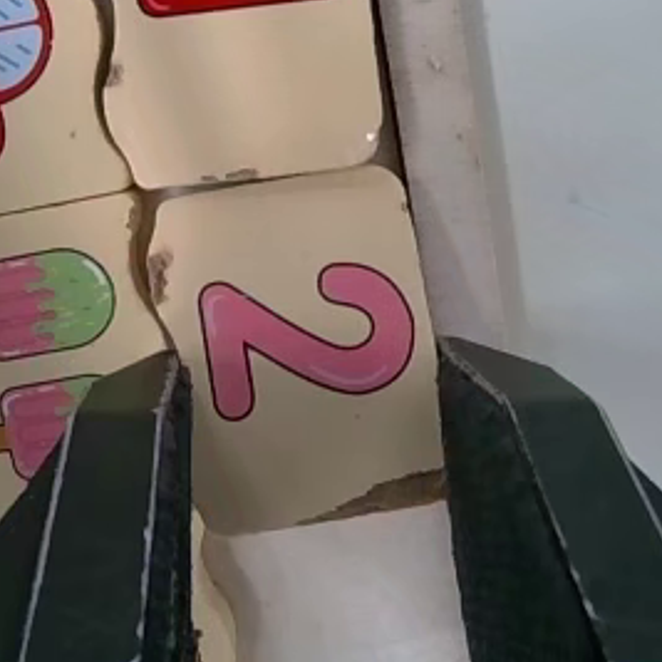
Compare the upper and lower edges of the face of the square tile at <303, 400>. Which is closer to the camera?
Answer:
the upper edge
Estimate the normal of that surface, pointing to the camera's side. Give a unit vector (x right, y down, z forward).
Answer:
x=0.06, y=0.19, z=-0.98
